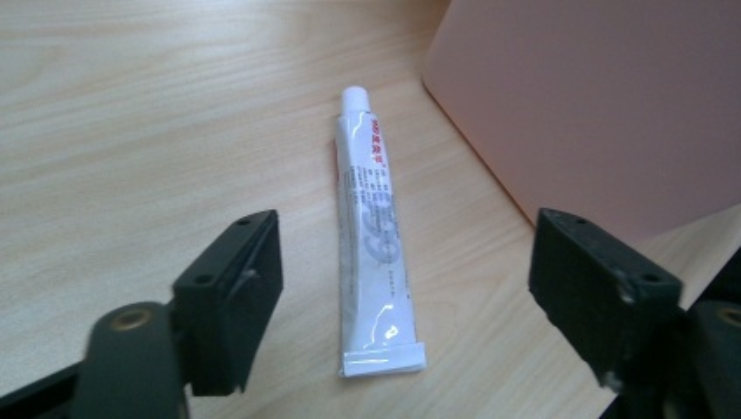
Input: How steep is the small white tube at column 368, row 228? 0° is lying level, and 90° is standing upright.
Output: 6 deg
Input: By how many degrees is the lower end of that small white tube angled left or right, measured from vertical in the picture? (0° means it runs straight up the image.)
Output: right by 6 deg
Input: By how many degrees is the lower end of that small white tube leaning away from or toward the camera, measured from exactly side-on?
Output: toward by 19 deg
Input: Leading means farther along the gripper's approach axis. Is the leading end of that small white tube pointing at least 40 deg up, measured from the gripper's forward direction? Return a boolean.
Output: true
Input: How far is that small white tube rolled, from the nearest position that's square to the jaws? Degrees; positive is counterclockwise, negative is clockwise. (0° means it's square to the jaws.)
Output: 7
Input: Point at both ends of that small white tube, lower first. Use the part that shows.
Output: column 384, row 373 and column 354, row 87
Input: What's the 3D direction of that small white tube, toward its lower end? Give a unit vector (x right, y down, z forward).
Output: (0.10, 0.94, -0.33)
